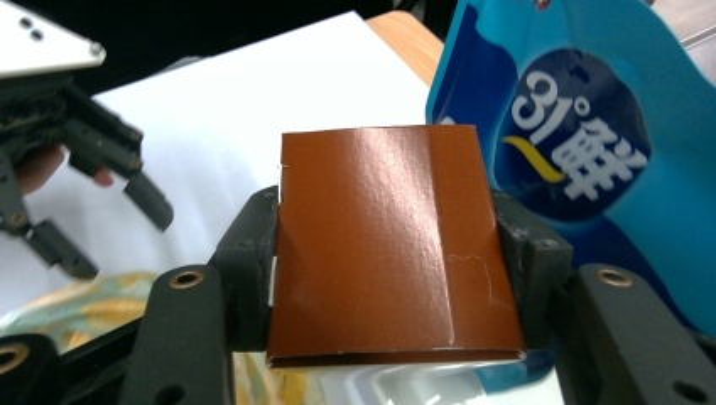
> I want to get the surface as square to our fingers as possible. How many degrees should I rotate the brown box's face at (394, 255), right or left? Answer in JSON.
{"turn": "right", "degrees": 4}
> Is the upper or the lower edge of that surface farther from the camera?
the upper edge
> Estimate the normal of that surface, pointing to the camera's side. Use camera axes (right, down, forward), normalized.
(-0.04, -0.46, -0.89)
